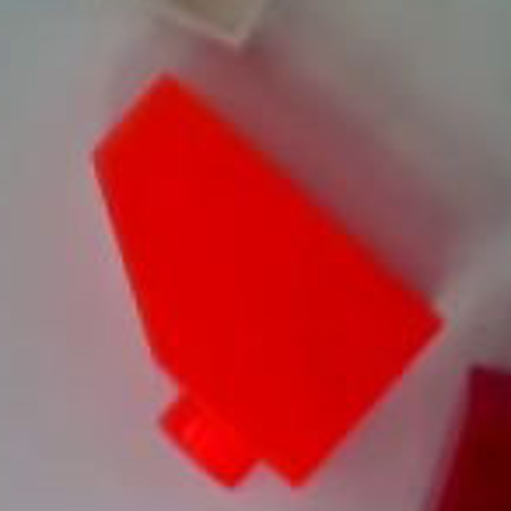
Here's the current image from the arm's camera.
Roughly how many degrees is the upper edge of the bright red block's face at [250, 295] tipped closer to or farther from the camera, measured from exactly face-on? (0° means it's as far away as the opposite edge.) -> Closer by 3 degrees
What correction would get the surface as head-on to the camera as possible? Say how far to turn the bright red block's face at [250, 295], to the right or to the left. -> Turn it right by 2 degrees
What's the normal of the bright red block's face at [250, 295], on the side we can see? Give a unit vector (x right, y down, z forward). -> [-0.03, 0.03, -1.00]
